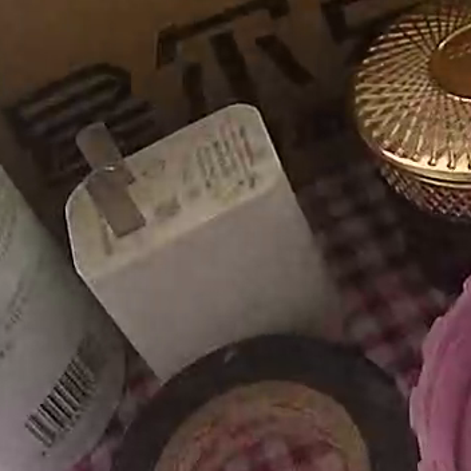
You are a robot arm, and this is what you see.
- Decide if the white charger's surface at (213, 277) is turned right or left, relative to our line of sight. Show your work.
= Normal (right, down, forward): [0.19, 0.64, -0.75]
Result: Right.
